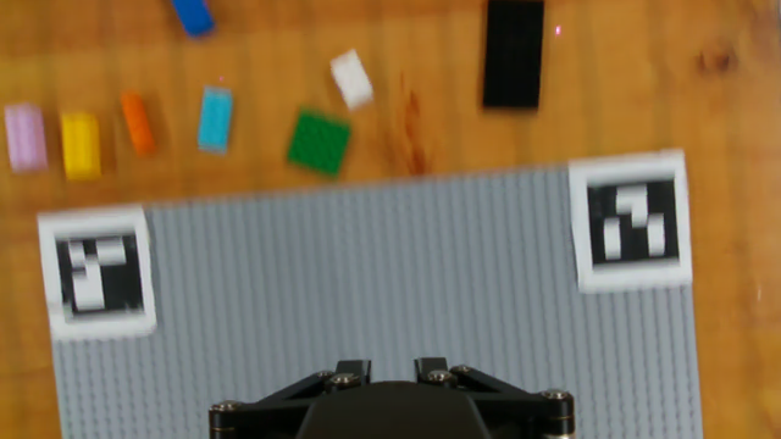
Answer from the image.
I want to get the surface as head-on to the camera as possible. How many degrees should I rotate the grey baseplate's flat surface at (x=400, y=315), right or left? Turn it right by 2°.
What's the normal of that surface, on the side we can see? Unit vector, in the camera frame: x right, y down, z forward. x=-0.05, y=0.02, z=-1.00
